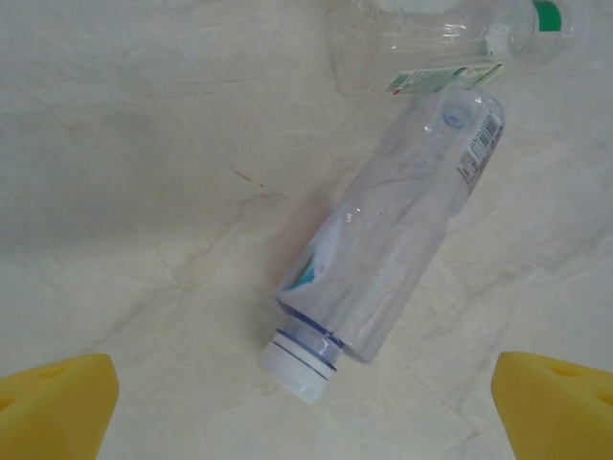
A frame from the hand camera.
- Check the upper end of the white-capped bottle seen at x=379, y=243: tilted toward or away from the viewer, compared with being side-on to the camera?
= Away from the viewer
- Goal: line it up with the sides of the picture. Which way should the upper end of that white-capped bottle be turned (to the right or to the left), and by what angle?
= Turn it 33° to the left
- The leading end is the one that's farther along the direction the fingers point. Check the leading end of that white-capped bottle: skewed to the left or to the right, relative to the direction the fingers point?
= To the right
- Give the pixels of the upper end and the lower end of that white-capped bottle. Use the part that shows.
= x=479, y=87 and x=285, y=387
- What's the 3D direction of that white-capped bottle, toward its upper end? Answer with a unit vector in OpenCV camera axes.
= x=0.56, y=-0.79, z=0.26
